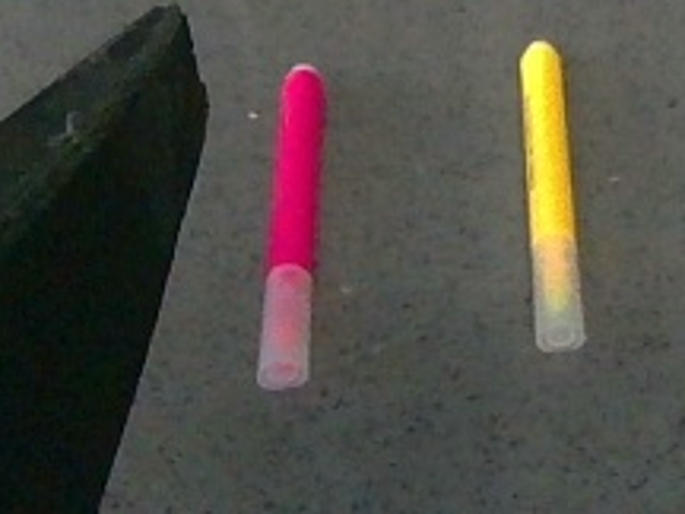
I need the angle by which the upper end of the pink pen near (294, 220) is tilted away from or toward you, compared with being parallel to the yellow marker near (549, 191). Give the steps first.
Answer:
Ends: upper (306, 65); lower (281, 388)
Axis, lower to upper (right, down, forward): [0.01, -0.80, 0.60]
Other ends: upper (540, 42); lower (560, 350)
Other axis, lower to upper: [0.06, -0.79, 0.61]
Result: 0°.
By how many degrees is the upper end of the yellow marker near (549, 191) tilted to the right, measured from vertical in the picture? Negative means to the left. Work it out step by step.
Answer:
Ends: upper (540, 42); lower (560, 350)
Result: -4
